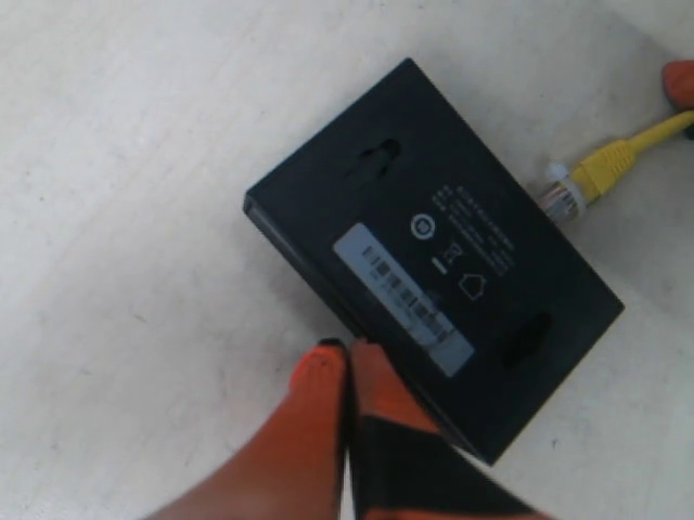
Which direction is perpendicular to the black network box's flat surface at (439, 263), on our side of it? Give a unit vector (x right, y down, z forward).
[0.24, -0.12, -0.96]
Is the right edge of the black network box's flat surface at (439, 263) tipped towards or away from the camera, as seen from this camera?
away
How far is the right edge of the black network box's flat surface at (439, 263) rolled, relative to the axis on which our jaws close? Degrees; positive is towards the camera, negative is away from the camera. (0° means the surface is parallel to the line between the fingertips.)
-14
